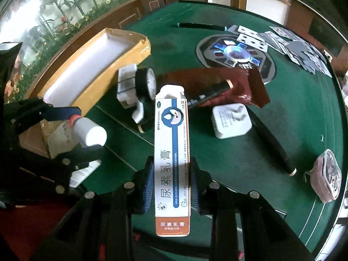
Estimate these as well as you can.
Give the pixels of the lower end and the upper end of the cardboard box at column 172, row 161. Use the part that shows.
column 172, row 236 and column 172, row 85
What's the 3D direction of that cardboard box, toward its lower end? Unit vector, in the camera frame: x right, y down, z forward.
[0.00, 0.96, -0.27]
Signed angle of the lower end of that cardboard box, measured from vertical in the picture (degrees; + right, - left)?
0
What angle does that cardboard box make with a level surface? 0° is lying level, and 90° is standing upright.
6°
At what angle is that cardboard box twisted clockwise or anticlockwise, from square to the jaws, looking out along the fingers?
0°
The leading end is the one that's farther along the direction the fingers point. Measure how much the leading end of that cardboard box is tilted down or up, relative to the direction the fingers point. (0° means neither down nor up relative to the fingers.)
57° up
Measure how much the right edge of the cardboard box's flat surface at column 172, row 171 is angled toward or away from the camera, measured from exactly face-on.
1° toward
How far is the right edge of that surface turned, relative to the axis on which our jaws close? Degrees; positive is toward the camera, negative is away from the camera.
1
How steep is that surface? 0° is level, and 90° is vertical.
10°
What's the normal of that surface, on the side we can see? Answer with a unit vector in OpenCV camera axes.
[0.00, -0.27, -0.96]
